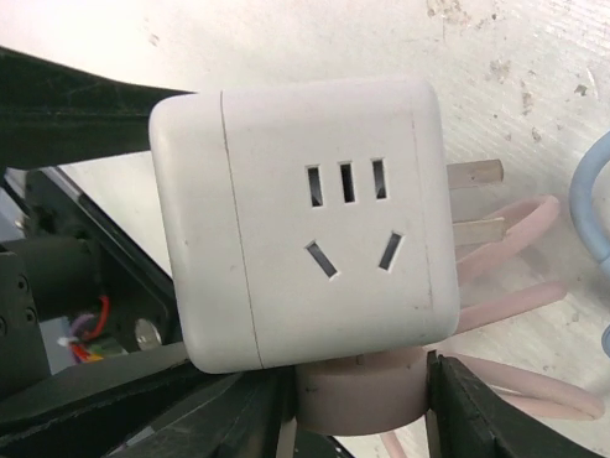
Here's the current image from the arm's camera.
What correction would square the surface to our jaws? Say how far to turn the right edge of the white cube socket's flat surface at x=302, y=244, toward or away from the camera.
Turn it 5° toward the camera
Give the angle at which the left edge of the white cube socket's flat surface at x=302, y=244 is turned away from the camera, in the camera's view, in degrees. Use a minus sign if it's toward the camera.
1
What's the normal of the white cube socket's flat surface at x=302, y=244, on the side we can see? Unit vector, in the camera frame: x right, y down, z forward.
[-0.02, -0.01, -1.00]
